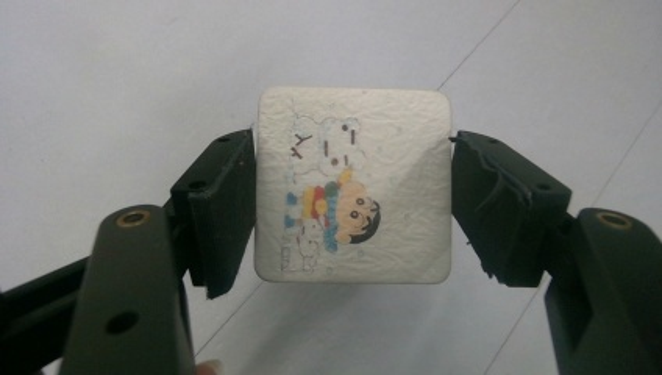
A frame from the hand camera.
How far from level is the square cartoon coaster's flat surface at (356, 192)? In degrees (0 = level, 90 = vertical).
11°
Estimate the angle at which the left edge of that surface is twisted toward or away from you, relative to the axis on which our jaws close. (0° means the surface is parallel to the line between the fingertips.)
Toward me by 2°
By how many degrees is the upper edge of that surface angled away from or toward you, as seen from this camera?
Away from me by 7°
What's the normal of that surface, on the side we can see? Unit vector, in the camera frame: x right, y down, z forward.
(0.04, -0.14, -0.99)
